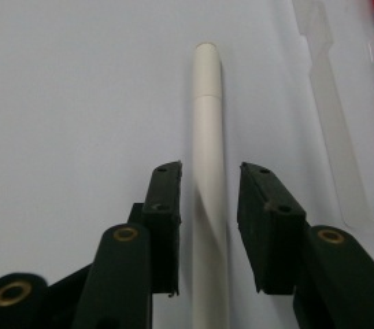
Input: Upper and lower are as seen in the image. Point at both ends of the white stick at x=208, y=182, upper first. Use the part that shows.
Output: x=206, y=44 and x=210, y=328
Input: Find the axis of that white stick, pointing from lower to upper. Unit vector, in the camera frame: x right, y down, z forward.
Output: [0.00, -0.97, 0.26]
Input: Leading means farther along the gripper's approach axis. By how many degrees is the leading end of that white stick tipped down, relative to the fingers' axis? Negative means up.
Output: -57
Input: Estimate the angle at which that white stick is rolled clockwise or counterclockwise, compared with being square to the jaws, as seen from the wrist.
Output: 0°
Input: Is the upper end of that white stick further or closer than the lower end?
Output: further
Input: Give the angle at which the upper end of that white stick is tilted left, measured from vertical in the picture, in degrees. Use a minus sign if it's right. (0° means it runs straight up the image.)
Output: 1
